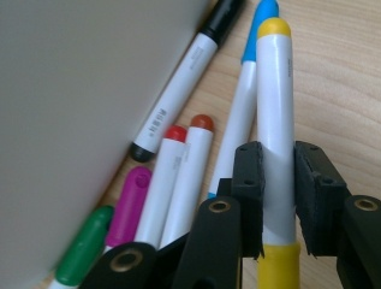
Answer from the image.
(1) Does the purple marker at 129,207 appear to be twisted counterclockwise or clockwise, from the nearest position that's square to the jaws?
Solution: CW
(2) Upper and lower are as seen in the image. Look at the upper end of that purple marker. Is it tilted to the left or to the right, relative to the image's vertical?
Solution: right
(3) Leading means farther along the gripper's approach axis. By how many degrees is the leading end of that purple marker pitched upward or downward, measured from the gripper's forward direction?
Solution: up by 62 degrees
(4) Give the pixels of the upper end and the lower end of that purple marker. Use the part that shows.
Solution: 142,166 and 114,252
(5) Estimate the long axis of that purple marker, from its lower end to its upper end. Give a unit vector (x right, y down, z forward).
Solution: x=0.28, y=-0.95, z=0.11
